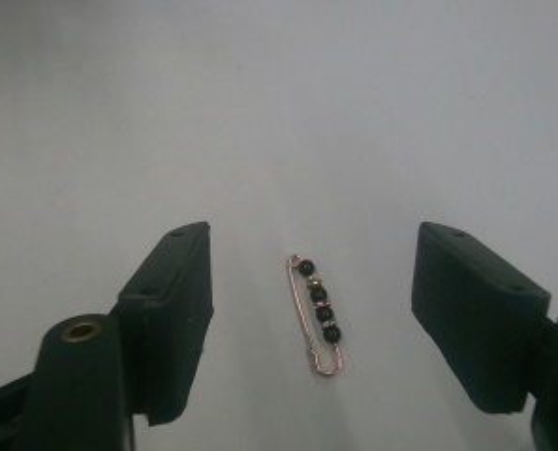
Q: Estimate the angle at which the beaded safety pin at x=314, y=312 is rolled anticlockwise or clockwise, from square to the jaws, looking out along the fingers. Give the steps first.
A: Ends: upper x=296, y=253; lower x=333, y=375
Axis, lower to upper (right, down, forward): [-0.25, -0.88, 0.40]
Fingers: [-0.03, -0.31, 0.95]
Result: 19° anticlockwise
